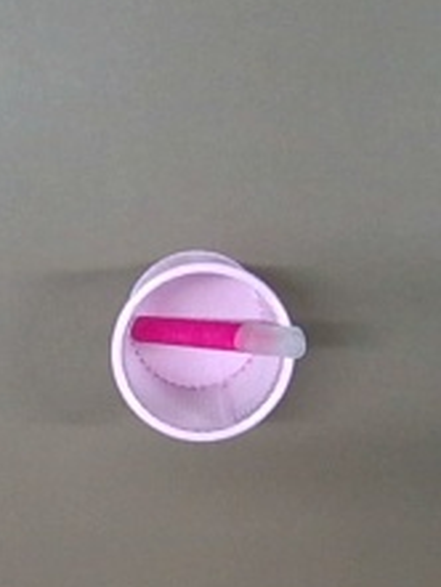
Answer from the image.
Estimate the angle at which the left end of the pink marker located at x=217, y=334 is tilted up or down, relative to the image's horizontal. Up by 4 degrees
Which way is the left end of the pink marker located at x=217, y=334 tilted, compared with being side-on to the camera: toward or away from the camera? Away
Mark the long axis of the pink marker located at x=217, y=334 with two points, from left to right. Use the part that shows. x=131, y=327 and x=305, y=341
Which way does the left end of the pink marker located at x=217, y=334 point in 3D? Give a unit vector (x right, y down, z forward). [-0.72, -0.03, 0.69]
